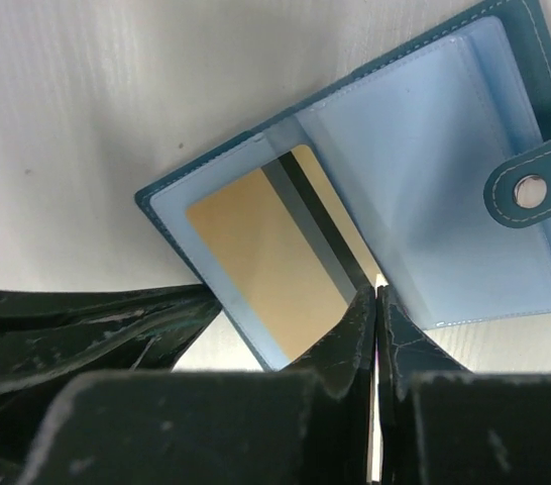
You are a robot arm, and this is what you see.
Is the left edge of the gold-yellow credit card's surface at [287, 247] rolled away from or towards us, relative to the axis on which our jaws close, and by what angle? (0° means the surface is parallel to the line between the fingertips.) 4° away from us
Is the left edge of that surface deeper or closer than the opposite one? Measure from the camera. deeper
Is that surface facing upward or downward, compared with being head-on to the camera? downward
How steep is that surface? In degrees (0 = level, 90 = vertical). 5°
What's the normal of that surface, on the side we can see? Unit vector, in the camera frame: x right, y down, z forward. [-0.29, 0.37, -0.88]
